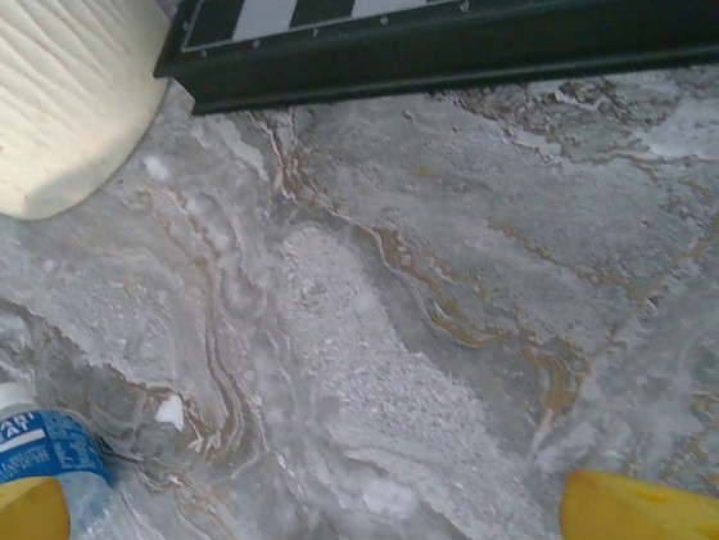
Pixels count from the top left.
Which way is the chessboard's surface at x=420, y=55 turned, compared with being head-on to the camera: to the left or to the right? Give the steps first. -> Normal (right, down, forward): (-0.21, 0.94, -0.28)
Result: left
